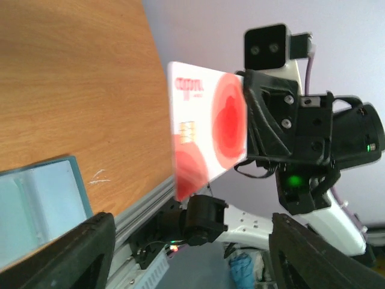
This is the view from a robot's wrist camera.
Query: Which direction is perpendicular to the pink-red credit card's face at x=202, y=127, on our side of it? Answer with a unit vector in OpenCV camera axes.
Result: (0.86, 0.05, -0.51)
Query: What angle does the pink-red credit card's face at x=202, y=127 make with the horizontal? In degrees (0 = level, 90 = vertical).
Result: 17°
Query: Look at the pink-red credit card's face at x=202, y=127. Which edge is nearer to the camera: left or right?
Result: left
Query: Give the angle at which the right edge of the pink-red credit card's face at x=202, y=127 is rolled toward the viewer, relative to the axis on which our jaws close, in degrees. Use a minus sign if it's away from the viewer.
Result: -59
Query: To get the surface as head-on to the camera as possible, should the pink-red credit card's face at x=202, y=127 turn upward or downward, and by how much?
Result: turn it 2° up
